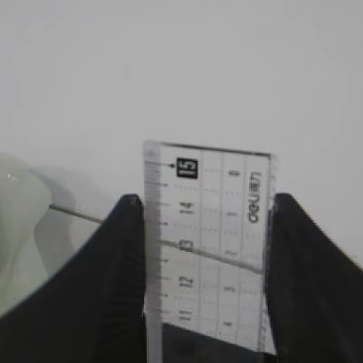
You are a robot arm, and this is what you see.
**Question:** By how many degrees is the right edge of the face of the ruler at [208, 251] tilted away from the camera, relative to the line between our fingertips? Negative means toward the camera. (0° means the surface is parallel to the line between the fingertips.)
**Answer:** -11

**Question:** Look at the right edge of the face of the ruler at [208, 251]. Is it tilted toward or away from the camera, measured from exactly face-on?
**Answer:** toward the camera

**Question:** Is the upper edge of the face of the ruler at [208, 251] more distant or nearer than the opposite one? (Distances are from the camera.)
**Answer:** nearer

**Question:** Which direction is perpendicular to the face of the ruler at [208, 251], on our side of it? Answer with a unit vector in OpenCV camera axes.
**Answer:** x=-0.21, y=0.51, z=-0.84

